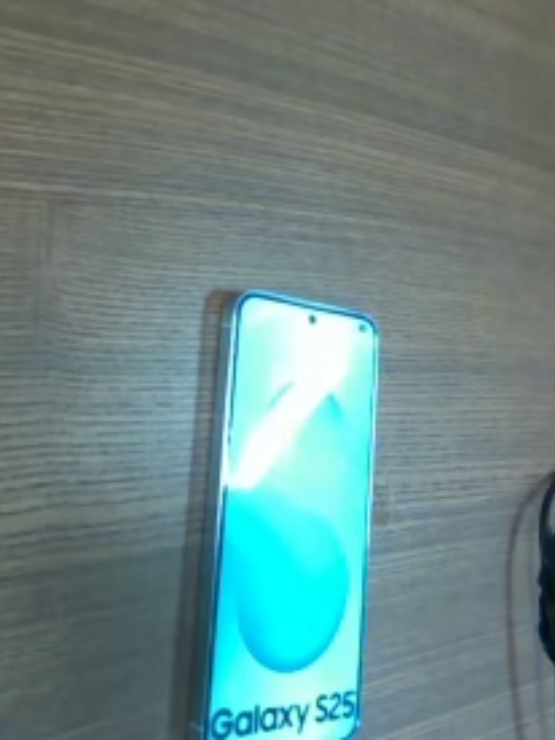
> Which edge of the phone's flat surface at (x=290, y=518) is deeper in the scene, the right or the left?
Right.
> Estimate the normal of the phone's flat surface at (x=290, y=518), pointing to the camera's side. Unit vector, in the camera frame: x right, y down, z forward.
x=0.68, y=0.00, z=-0.73
